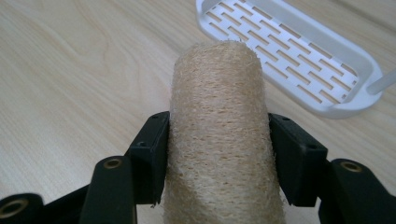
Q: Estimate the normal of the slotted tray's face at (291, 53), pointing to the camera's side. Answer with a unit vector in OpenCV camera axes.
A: x=0.02, y=-0.39, z=-0.92
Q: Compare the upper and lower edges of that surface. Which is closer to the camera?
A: the lower edge
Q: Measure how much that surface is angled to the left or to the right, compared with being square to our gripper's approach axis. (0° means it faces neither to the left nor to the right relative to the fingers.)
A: to the right by 1 degree
